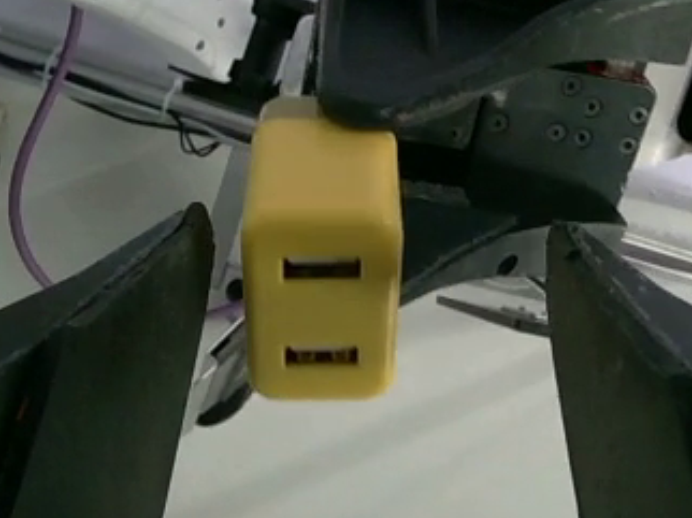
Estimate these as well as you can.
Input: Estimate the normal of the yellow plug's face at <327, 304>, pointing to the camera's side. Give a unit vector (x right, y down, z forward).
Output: (0.00, 0.57, -0.82)
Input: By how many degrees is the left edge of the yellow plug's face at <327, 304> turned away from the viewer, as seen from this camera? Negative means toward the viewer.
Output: 1
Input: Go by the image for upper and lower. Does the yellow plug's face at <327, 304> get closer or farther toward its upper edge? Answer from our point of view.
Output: Closer.
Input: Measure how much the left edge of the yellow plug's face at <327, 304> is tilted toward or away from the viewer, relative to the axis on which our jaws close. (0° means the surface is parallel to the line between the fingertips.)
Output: Toward the viewer by 4 degrees.
